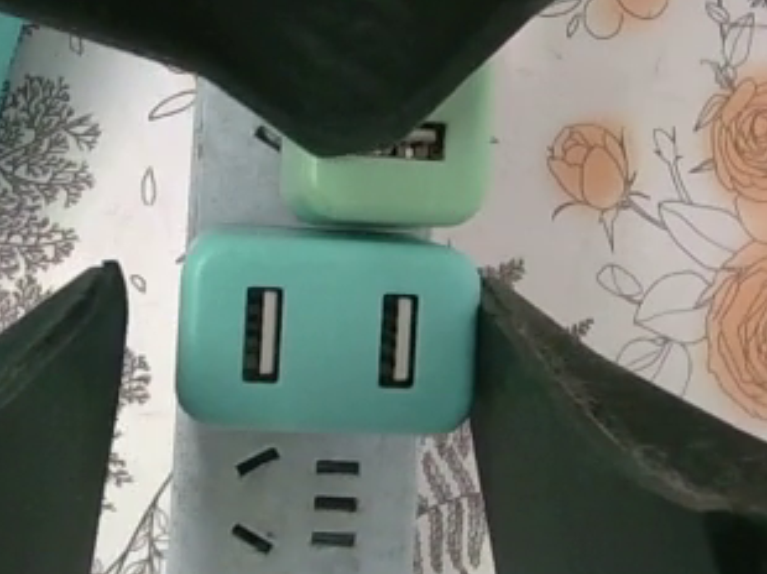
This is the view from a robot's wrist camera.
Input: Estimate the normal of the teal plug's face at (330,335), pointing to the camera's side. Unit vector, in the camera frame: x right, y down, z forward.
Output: [0.15, 0.10, -0.98]
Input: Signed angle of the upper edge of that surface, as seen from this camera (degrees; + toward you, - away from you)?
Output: 9
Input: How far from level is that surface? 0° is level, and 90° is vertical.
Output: 1 deg
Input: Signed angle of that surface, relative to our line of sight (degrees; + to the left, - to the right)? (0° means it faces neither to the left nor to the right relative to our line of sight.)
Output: -5
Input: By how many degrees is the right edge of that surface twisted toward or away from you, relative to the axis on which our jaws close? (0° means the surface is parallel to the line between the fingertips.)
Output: away by 4 deg
